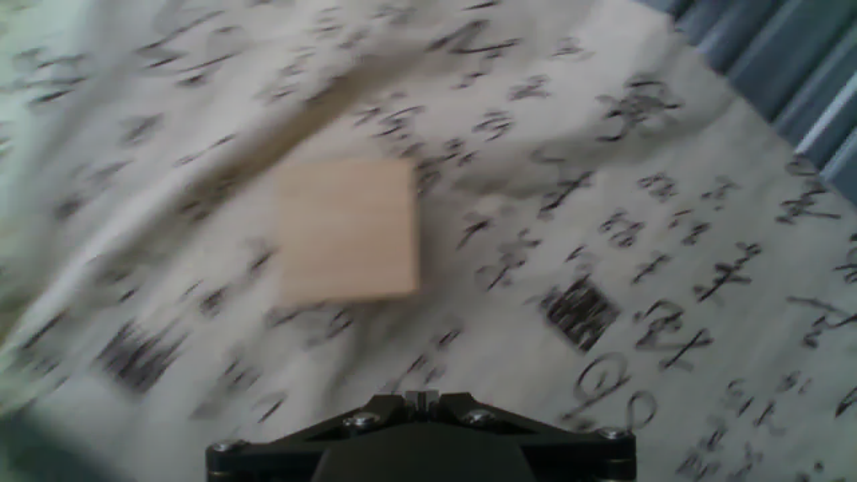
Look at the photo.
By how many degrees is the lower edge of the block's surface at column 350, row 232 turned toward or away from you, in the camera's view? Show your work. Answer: Normal (right, down, forward): x=0.01, y=-0.10, z=-0.99
Result: 7° toward
